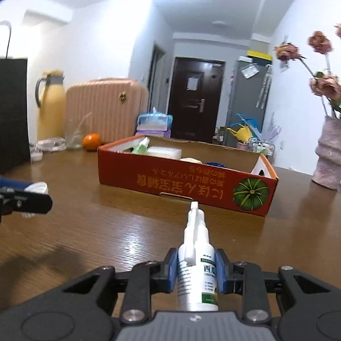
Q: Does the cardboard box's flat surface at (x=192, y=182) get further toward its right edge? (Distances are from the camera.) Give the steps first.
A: Normal (right, down, forward): [-0.29, 0.30, -0.91]
Result: Nope
